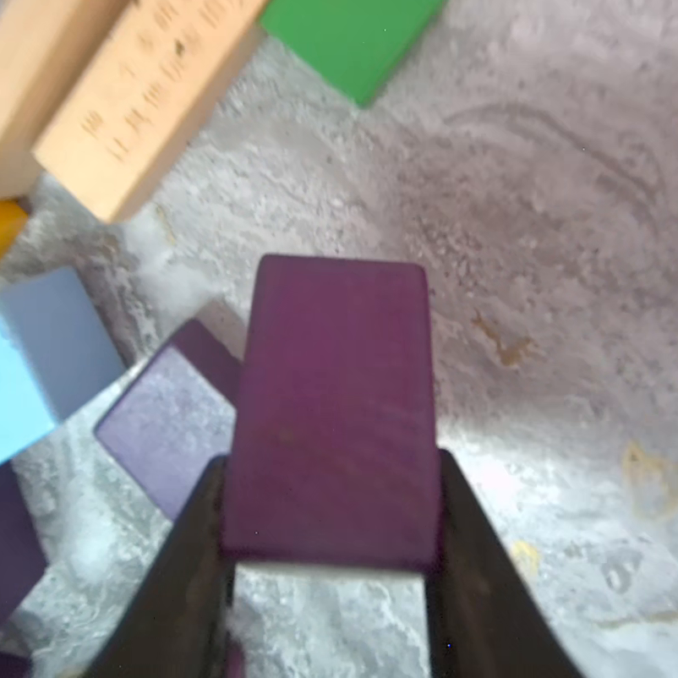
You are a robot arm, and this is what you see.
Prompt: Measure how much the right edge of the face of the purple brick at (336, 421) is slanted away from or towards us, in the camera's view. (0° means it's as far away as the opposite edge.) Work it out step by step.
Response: Normal (right, down, forward): [0.04, -0.34, -0.94]
Result: 2 deg away

